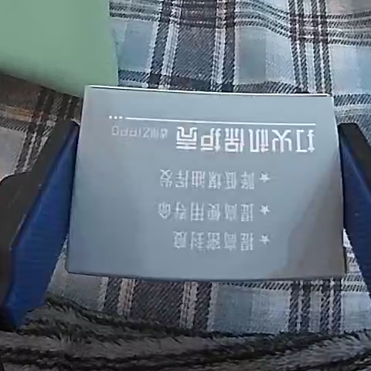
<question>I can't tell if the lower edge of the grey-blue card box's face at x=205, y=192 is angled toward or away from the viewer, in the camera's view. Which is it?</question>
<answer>toward the viewer</answer>
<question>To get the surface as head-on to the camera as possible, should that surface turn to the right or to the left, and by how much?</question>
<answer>0 degrees</answer>
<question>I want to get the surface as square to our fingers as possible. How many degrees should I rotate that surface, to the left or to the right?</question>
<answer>turn it 1 degree to the right</answer>
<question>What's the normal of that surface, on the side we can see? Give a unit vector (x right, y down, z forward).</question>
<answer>x=-0.03, y=-0.16, z=-0.99</answer>
